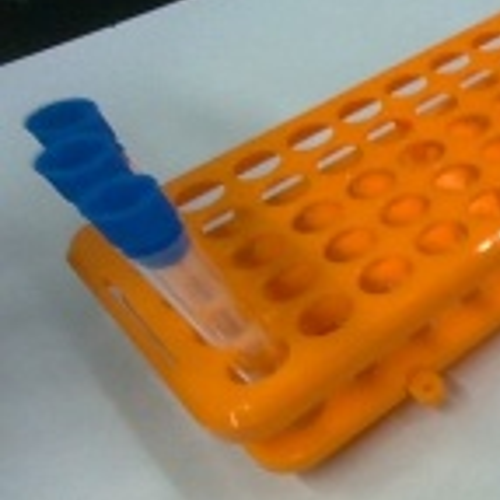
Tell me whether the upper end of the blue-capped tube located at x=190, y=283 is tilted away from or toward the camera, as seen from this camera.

Toward.

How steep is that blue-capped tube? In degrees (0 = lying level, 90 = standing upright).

84°.

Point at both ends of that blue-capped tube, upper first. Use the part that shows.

x=102, y=183 and x=268, y=373

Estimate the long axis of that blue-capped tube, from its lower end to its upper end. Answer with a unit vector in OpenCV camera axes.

(-0.38, -0.63, -0.68)

